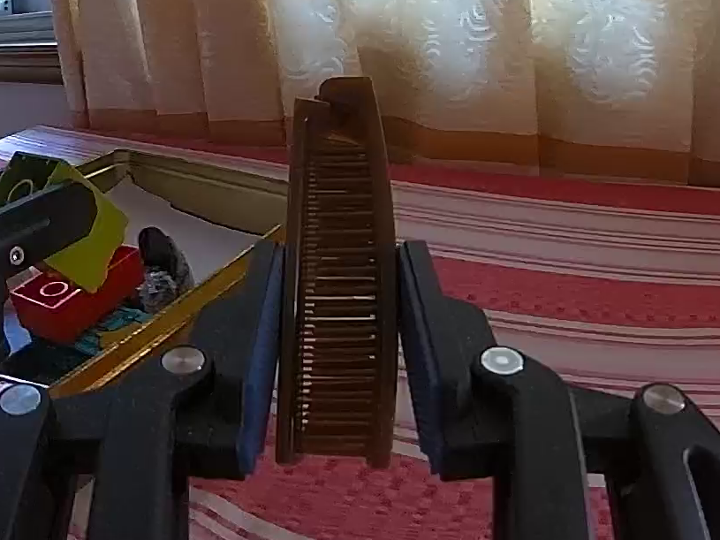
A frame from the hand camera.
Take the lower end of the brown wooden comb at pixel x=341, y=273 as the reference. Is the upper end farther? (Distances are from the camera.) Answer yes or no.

Yes.

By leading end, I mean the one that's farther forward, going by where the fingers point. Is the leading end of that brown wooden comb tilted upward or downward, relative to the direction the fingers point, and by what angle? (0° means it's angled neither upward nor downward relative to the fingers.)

Upward by 37°.

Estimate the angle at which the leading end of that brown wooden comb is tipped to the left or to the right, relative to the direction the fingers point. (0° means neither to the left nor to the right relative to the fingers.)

To the right by 1°.

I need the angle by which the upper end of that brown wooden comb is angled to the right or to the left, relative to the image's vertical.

To the right by 1°.

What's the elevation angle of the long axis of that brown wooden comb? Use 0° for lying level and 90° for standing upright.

36°.

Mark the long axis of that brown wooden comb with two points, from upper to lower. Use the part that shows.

x=343, y=76 and x=339, y=467

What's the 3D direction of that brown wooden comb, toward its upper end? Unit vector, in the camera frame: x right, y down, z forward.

[-0.01, -0.93, 0.38]

